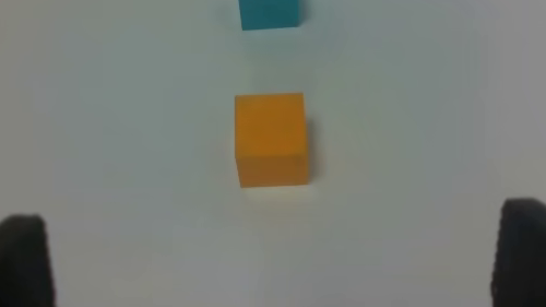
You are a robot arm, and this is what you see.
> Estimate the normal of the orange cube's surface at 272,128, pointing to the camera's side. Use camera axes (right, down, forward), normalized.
x=-0.03, y=-0.46, z=-0.89
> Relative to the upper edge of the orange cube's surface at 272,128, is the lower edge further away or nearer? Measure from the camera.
nearer
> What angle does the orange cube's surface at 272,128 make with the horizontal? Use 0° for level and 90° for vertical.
4°
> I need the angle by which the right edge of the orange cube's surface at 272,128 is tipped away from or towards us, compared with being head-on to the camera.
2° towards
